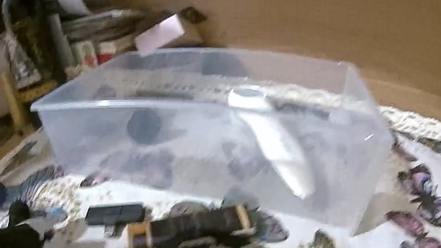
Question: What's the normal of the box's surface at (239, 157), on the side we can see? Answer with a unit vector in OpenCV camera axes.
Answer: [-0.29, 0.48, -0.83]

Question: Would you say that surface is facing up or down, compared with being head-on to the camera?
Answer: down

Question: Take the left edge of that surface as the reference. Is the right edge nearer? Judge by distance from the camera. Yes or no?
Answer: yes

